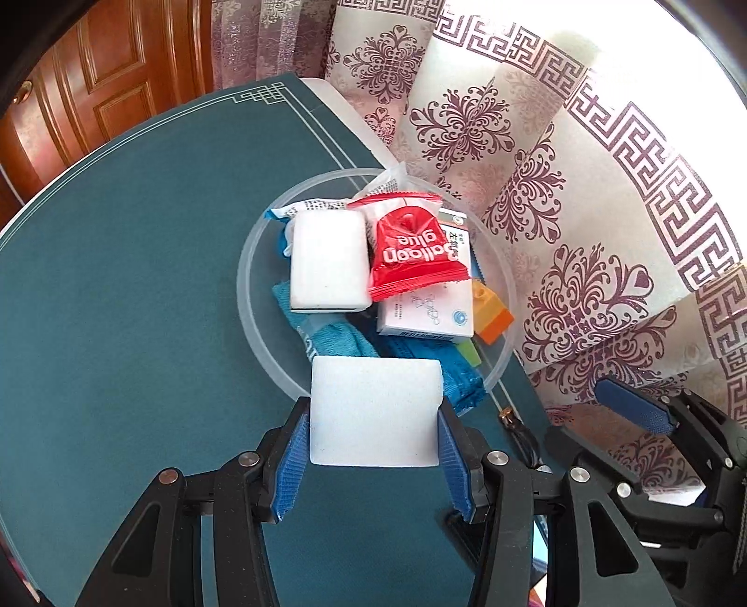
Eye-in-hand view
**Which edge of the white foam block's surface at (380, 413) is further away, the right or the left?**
The right edge

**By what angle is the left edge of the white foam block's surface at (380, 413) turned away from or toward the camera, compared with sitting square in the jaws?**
6° toward the camera

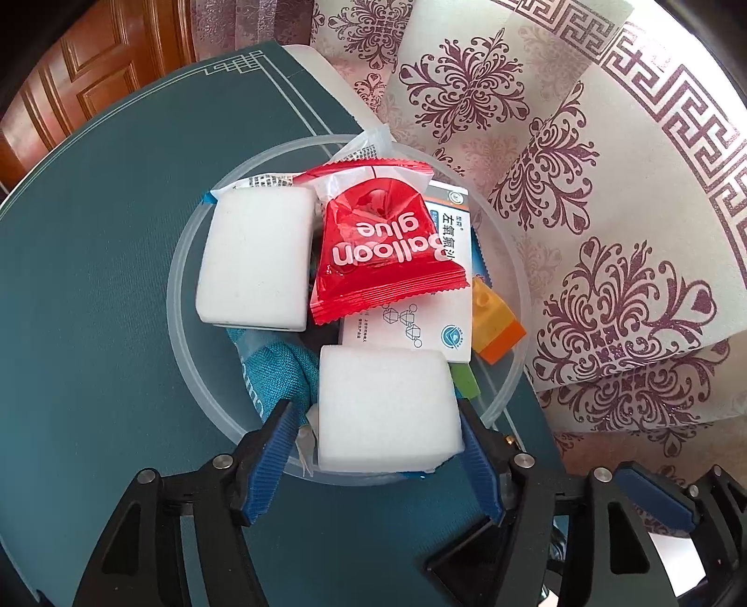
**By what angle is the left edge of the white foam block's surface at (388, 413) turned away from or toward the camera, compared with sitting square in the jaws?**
7° toward the camera

